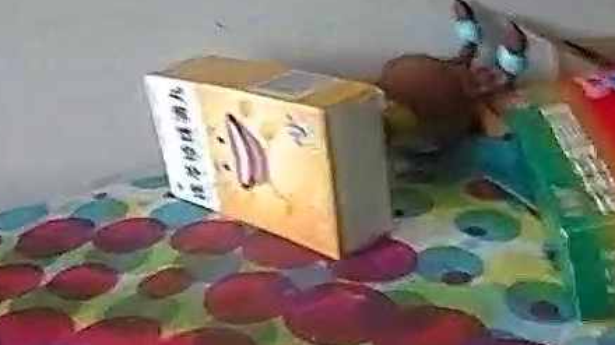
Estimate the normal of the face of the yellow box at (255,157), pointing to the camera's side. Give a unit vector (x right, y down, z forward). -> (-0.67, 0.34, -0.66)
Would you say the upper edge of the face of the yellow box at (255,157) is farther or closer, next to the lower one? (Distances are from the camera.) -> closer
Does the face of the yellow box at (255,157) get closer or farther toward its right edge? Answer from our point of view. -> closer
